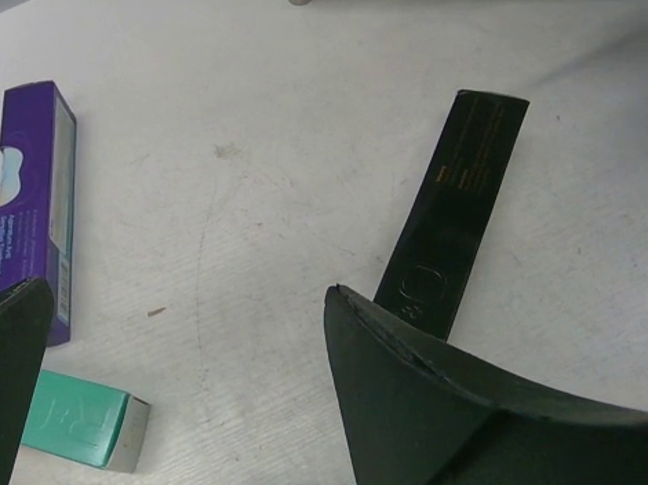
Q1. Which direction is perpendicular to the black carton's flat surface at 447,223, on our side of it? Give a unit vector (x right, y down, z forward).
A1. [0.01, -0.40, -0.92]

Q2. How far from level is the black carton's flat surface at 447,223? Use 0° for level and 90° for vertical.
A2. 2 degrees

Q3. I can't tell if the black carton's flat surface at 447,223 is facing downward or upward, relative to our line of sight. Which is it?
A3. up

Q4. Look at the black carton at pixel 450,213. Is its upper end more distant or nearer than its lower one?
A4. more distant

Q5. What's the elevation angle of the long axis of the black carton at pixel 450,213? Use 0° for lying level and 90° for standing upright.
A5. 2 degrees

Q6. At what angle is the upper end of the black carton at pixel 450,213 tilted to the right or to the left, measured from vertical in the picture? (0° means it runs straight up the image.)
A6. right by 21 degrees

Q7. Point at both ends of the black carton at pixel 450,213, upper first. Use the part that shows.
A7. 497,93 and 406,325

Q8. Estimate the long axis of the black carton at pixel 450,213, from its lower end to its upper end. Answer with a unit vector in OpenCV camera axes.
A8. [0.39, -0.84, 0.37]

